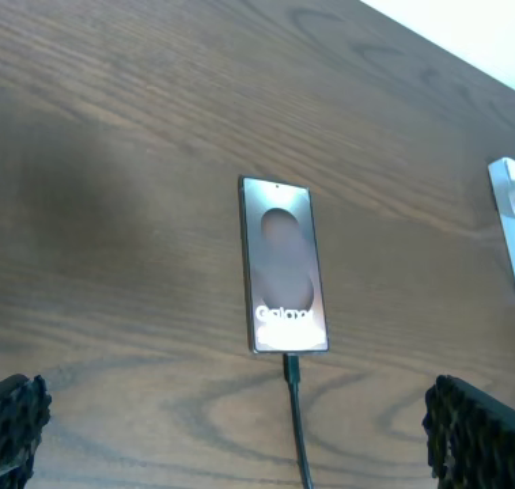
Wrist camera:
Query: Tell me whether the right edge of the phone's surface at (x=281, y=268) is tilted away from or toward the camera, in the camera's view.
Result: Away.
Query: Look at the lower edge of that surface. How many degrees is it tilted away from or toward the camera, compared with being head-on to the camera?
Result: 20 degrees toward.
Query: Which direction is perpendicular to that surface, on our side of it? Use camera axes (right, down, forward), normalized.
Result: [0.51, -0.33, -0.80]
